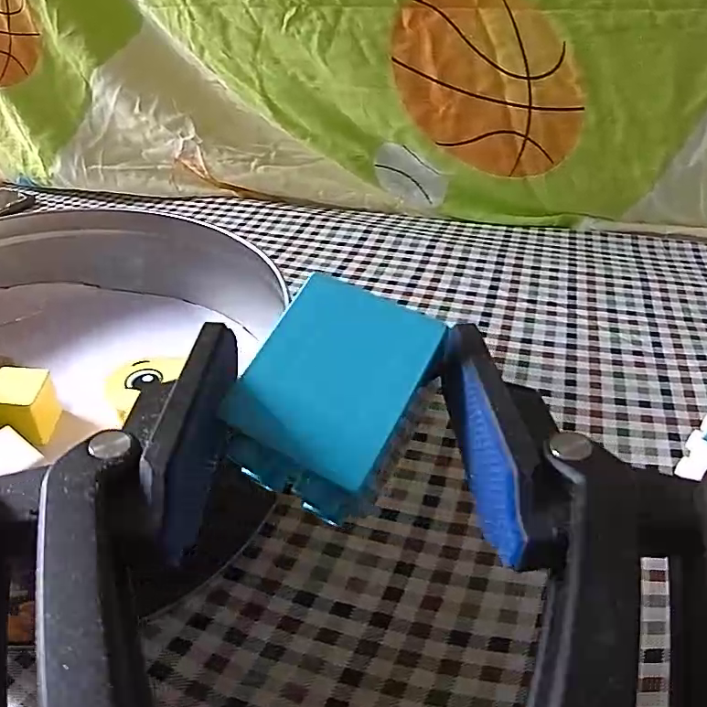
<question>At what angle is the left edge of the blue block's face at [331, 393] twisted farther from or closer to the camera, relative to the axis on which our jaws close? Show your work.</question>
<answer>Normal (right, down, forward): (-0.05, -0.43, -0.90)
Line between the fingertips: (1.00, 0.00, 0.03)
Result: 4° farther</answer>
